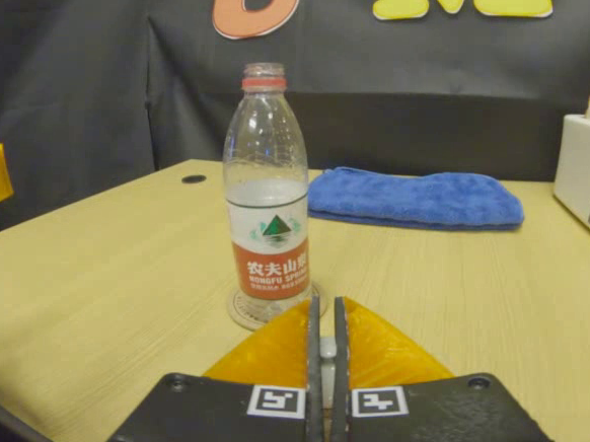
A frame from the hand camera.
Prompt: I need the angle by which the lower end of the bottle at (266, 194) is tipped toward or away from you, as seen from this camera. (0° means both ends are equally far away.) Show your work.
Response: Ends: lower (278, 325); upper (262, 63)
Axis, upper to lower (right, down, forward): x=0.04, y=0.95, z=0.31
Result: Away by 16°

